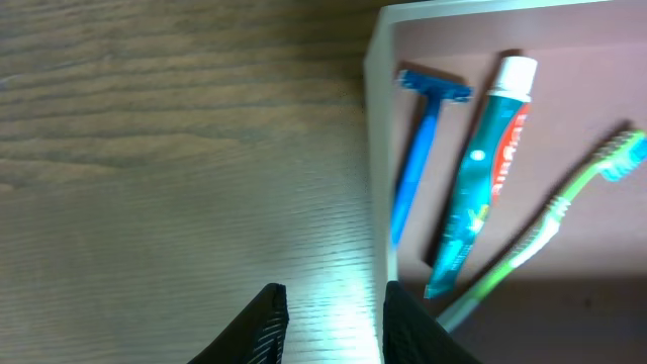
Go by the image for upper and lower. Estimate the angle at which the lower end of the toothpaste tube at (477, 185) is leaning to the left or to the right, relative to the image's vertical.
21° to the left
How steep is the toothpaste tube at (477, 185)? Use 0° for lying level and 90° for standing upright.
0°
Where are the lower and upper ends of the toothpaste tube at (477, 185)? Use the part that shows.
(432, 300) and (526, 57)
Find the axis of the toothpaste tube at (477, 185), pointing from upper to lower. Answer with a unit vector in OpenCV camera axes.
(-0.29, 0.94, 0.17)
